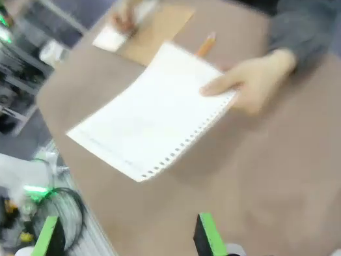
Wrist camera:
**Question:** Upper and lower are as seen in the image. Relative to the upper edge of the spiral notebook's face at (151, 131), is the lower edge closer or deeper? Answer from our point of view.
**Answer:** Closer.

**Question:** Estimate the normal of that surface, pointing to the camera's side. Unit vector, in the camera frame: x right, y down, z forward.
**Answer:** (-0.02, -0.71, -0.71)

